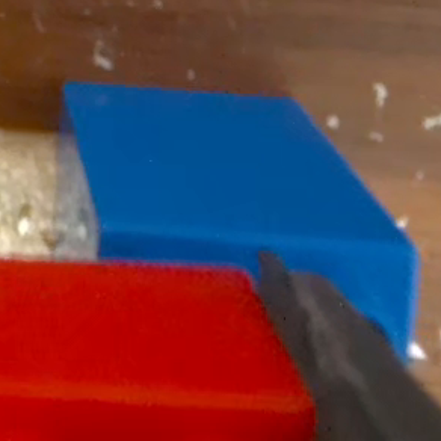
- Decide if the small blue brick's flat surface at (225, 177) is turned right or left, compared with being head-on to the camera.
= right
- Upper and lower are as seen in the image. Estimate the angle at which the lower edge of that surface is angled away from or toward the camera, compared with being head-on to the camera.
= toward the camera by 64°
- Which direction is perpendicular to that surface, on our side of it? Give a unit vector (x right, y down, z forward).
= x=0.12, y=-0.87, z=-0.47
